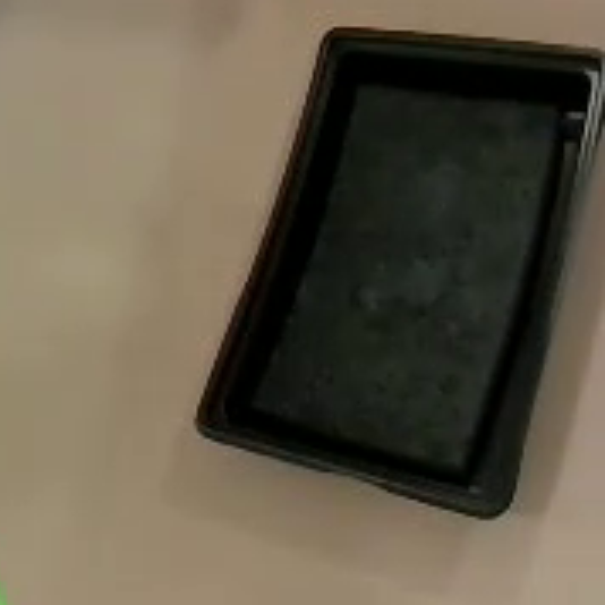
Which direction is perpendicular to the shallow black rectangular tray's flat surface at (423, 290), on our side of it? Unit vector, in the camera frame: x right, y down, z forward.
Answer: x=-0.27, y=-0.42, z=-0.87
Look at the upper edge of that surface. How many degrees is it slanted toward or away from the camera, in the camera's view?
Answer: away by 26 deg
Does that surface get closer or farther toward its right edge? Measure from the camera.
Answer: closer
